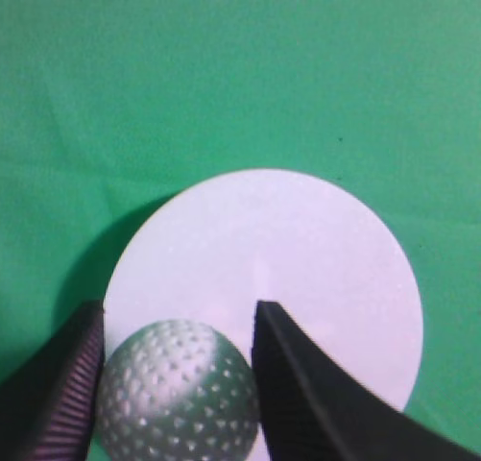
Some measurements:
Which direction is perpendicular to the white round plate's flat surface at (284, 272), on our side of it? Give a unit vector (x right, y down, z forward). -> (0.15, 0.04, -0.99)
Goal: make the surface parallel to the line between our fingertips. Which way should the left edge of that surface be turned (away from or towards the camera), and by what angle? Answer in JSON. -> {"turn": "away", "degrees": 1}
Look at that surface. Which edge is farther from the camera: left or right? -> right
